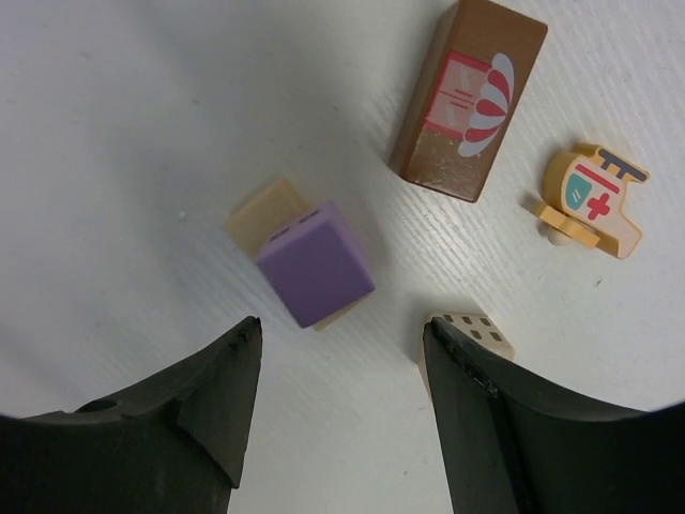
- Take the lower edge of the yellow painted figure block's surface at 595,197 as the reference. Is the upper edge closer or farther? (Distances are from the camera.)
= Closer.
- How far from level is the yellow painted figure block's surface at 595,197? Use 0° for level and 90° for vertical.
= 0°.
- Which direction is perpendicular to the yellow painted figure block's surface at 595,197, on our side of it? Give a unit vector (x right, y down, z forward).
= x=0.03, y=0.32, z=-0.95
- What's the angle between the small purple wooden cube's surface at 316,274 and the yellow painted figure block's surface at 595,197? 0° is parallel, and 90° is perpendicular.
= 1°.
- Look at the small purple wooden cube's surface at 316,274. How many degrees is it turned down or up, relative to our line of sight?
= Down by 20°.
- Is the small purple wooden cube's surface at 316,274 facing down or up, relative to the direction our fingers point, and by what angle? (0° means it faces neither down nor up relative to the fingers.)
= Up by 30°.
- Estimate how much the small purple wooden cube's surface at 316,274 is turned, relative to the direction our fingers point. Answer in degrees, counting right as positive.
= 3
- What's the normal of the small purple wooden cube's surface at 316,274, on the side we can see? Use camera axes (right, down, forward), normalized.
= x=0.03, y=0.30, z=-0.95
